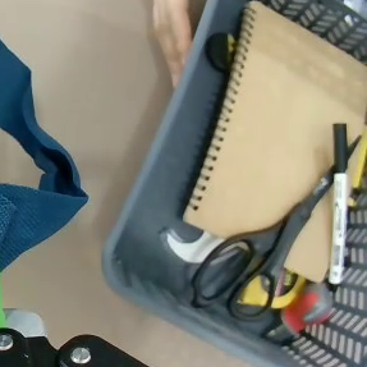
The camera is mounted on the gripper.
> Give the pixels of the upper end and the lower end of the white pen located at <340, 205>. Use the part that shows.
<340, 124> and <334, 285>
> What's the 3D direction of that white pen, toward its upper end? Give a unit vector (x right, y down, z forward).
x=0.00, y=-1.00, z=-0.04
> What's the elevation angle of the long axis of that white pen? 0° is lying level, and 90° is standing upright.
8 deg
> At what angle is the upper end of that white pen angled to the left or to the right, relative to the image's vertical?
2 deg right
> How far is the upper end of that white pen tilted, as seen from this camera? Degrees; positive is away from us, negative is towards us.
-5
